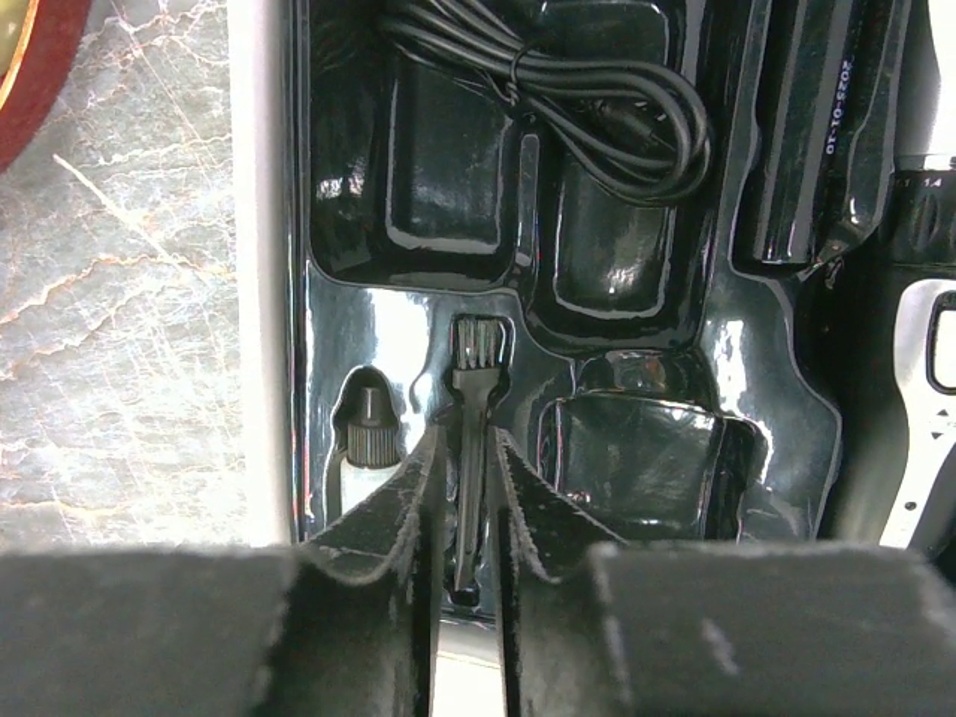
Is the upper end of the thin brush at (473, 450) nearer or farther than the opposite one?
nearer
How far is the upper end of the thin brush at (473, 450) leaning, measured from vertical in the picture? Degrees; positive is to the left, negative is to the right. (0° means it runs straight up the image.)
-3
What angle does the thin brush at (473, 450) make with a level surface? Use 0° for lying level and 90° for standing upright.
0°
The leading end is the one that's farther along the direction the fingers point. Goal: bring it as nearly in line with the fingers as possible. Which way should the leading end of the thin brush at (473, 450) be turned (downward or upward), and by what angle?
turn it down by 53°
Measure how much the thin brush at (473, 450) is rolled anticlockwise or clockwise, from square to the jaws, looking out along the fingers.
clockwise by 4°
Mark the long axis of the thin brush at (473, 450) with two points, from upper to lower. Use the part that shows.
(481, 317) and (465, 591)
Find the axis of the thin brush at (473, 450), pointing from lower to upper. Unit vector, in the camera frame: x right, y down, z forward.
[0.06, -0.97, -0.22]
